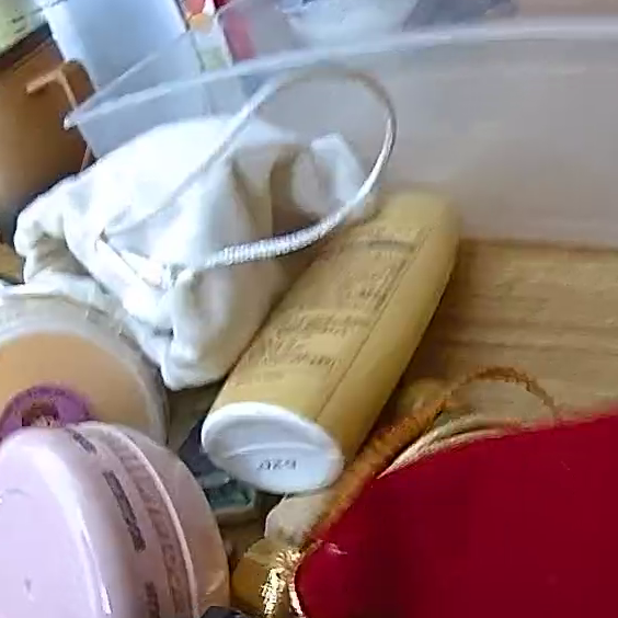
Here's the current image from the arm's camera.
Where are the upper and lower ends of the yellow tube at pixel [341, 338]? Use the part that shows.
[444, 194] and [246, 487]
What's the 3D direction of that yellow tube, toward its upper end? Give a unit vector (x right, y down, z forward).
x=0.46, y=-0.59, z=0.66
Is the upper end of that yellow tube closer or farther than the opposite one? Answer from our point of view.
farther
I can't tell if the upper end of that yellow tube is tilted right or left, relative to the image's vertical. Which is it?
right
